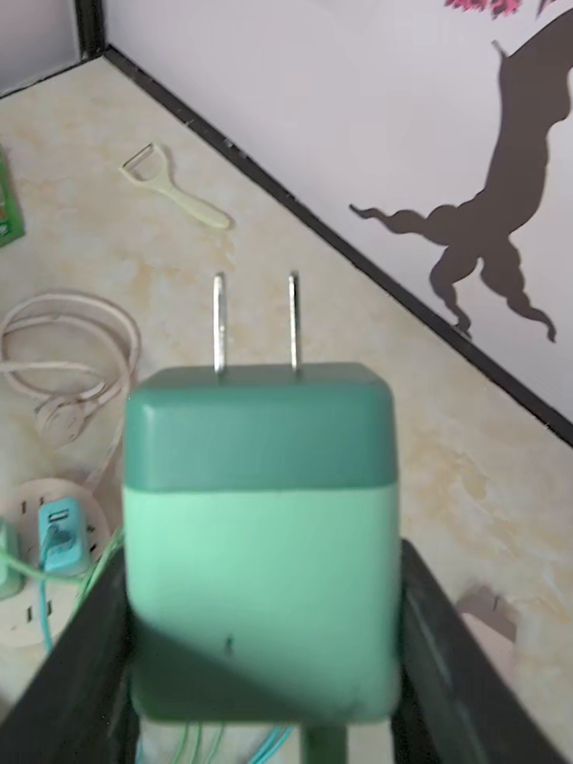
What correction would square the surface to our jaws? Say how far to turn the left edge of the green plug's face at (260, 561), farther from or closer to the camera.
turn it closer to the camera by 2 degrees
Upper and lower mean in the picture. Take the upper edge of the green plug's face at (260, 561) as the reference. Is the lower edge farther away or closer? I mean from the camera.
farther away
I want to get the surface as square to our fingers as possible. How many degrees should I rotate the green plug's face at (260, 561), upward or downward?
turn it downward by 27 degrees
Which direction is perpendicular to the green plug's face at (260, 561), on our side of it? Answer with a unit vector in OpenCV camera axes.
x=0.02, y=0.19, z=-0.98
